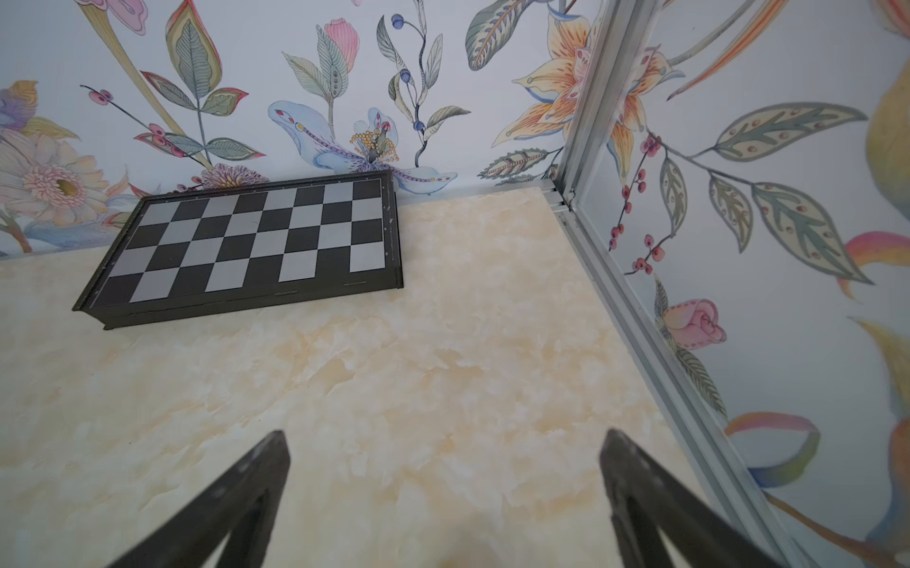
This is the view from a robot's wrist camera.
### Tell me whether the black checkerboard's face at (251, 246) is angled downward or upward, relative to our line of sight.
up

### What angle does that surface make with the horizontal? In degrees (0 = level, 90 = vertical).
1 deg

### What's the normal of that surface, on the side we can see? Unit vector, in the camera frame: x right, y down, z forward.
x=0.02, y=-0.60, z=-0.80

